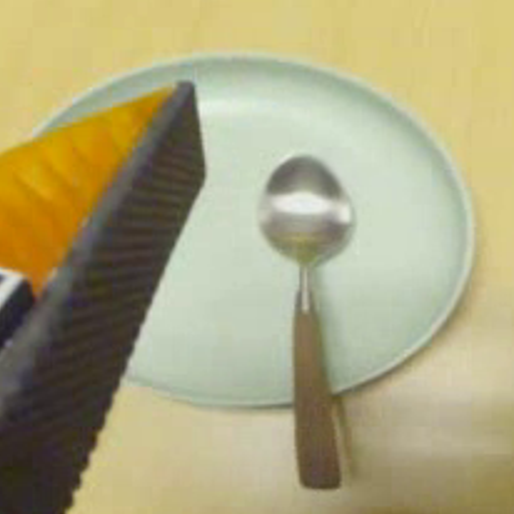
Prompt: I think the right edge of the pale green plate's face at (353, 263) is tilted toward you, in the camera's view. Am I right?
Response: Yep.

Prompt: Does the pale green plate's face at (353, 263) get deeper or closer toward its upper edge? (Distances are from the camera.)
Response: Deeper.

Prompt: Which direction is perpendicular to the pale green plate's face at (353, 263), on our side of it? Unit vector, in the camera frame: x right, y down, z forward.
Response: x=-0.23, y=-0.29, z=-0.93

